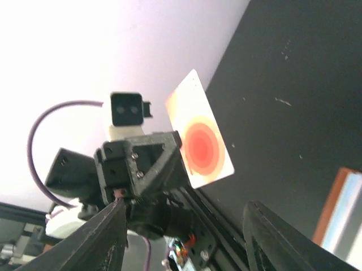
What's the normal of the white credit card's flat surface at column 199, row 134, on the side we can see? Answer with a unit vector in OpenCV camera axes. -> (-0.81, 0.09, -0.57)
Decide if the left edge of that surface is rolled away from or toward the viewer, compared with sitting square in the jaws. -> Away from the viewer.
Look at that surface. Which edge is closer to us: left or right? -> The right edge.
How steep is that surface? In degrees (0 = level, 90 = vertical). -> 29 deg.
